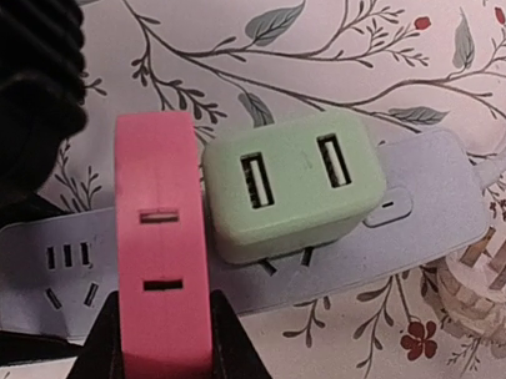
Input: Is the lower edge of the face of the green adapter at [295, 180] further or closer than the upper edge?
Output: closer
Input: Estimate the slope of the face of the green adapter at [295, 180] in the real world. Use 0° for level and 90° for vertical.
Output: 10 deg
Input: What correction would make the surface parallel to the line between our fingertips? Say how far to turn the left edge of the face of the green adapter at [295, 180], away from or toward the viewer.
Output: turn it toward the viewer by 9 deg
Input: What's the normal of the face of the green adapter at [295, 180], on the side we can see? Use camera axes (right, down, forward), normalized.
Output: [0.02, -0.25, -0.97]
